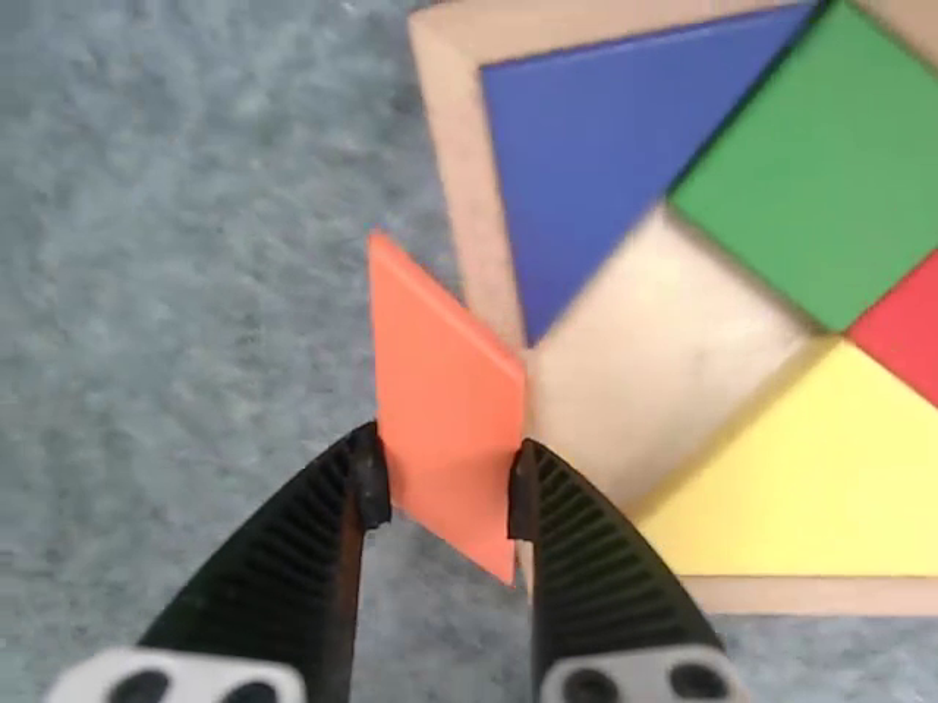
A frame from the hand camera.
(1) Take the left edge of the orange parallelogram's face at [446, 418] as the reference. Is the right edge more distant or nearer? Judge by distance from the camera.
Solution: Nearer.
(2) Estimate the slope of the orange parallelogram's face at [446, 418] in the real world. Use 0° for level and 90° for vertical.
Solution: 7 deg.
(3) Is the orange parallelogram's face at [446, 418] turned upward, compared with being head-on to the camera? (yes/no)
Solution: No.
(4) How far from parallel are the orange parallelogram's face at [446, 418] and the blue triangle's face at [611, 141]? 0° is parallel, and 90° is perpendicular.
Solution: 6 deg.
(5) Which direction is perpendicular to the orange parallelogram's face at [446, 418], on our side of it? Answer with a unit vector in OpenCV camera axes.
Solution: [-0.25, 0.48, -0.84]
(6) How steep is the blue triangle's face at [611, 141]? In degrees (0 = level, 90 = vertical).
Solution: 2 deg.
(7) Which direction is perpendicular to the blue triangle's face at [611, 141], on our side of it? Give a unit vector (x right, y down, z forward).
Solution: [-0.17, 0.42, -0.89]
